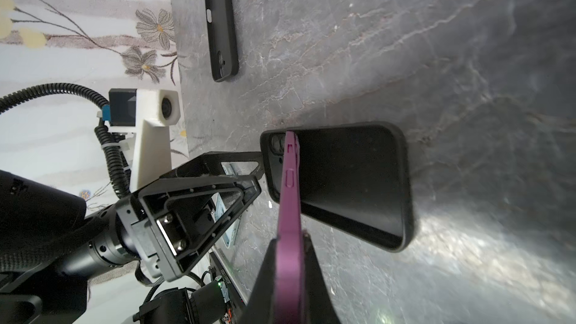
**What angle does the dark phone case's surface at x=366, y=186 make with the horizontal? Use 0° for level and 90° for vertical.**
2°

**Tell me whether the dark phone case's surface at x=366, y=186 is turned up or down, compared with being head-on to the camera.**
down

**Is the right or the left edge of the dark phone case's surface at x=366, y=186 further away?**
left

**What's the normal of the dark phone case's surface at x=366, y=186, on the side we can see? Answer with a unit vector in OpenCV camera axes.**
(-0.78, 0.21, -0.59)

